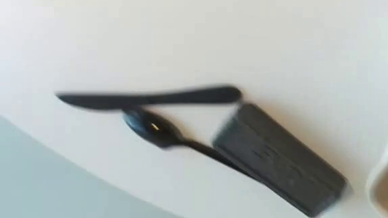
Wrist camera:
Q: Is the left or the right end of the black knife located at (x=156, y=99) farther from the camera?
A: The left end
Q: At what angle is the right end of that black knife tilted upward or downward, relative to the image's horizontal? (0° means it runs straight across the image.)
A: 3 deg upward
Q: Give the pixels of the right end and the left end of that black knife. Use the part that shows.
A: (x=241, y=94) and (x=57, y=105)
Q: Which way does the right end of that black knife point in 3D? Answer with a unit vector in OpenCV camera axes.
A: x=0.84, y=-0.08, z=-0.54
